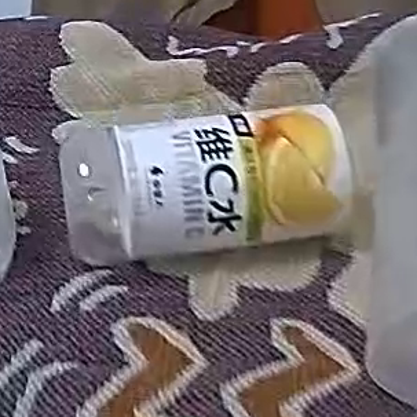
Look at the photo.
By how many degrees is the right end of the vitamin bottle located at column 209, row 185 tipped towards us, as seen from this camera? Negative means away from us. -7
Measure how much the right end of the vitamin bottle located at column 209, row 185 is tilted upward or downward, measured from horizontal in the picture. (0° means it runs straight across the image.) upward by 8°
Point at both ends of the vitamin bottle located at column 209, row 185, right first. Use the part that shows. column 352, row 166 and column 64, row 204
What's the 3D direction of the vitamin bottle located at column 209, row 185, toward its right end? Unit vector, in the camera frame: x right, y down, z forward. x=0.99, y=-0.13, z=0.11
